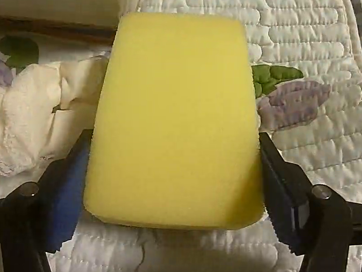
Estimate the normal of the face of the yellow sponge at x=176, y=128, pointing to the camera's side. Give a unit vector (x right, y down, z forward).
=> (-0.02, -0.38, -0.93)
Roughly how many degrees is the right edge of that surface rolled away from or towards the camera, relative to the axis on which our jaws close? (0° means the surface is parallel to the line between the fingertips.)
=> 3 degrees towards
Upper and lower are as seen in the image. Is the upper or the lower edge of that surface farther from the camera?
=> upper
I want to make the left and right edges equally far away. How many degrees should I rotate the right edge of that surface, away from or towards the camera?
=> turn it 2 degrees away from the camera
